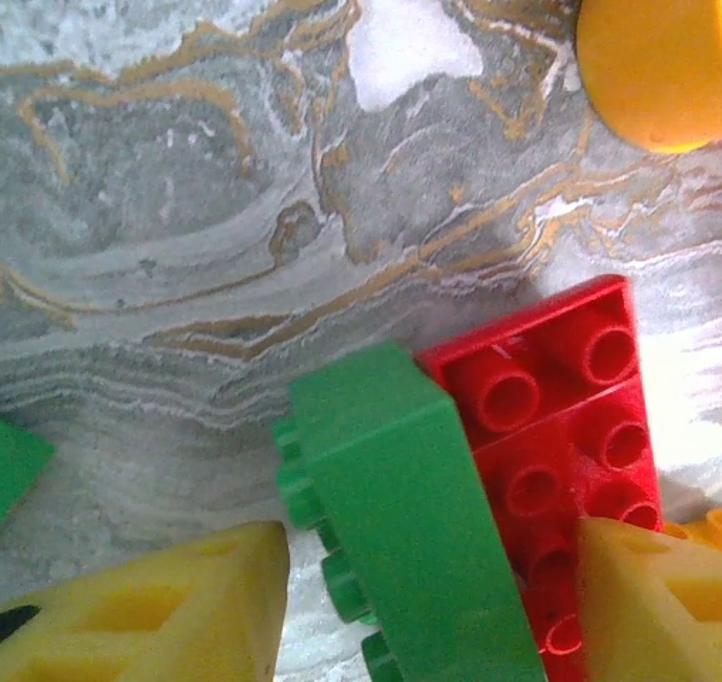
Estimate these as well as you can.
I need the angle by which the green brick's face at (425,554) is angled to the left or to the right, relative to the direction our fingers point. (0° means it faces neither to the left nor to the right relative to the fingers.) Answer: right by 15 deg
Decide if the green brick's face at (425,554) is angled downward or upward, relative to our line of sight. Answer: down
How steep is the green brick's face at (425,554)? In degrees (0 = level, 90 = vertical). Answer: 2 deg
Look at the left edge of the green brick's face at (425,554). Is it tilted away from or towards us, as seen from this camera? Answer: towards
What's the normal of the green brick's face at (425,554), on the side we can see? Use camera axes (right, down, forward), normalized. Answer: x=0.14, y=0.24, z=-0.96
